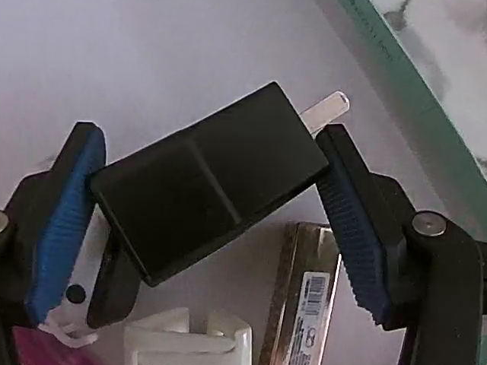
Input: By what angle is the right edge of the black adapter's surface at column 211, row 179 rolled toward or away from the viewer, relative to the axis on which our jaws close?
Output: away from the viewer by 4 degrees
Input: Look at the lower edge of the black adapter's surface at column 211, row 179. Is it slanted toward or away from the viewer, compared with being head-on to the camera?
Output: toward the viewer
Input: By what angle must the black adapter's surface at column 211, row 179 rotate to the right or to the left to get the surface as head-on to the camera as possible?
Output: turn it to the left by 5 degrees
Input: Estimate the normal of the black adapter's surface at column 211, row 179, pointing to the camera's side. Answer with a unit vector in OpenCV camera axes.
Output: (0.15, -0.25, -0.96)
